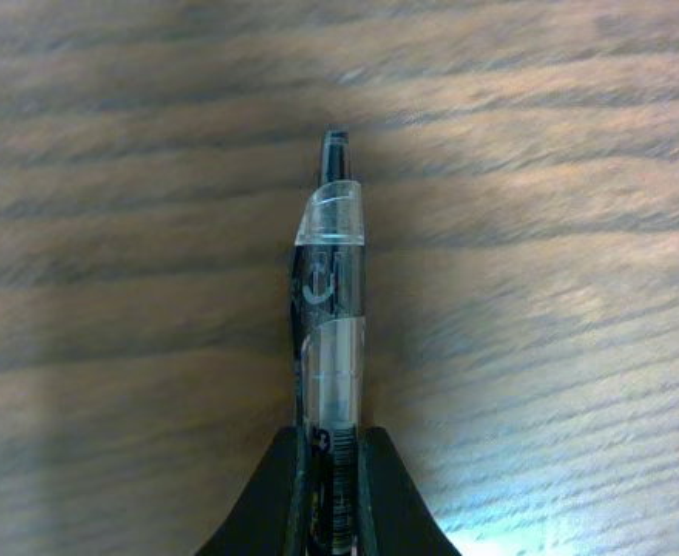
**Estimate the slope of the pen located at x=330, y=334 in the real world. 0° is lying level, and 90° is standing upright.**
7°.

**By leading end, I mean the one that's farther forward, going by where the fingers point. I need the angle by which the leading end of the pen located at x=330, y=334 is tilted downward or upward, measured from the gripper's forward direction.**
56° upward.

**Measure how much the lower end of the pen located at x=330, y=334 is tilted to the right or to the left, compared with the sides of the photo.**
0°.

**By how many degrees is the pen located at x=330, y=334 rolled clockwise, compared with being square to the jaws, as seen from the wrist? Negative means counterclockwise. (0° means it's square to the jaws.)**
0

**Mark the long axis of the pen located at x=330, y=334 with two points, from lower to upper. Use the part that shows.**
x=329, y=555 and x=331, y=130

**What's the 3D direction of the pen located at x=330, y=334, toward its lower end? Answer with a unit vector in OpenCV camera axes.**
(0.00, 0.99, -0.14)

